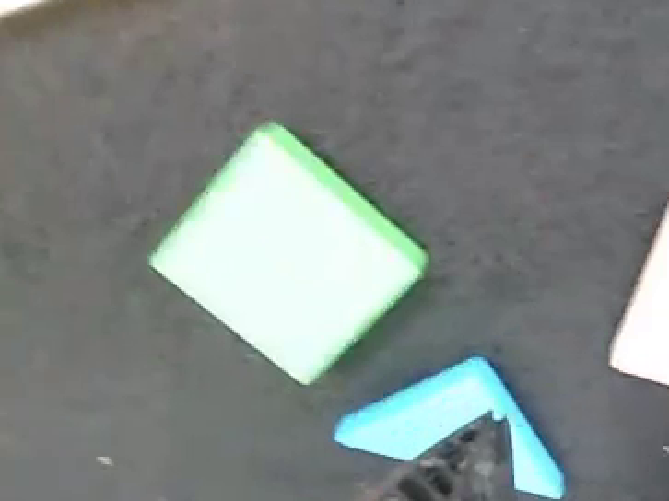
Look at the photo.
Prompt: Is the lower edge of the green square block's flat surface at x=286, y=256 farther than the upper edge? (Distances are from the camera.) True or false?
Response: true

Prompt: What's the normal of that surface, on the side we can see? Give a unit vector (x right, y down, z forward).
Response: (-0.32, 0.34, -0.89)

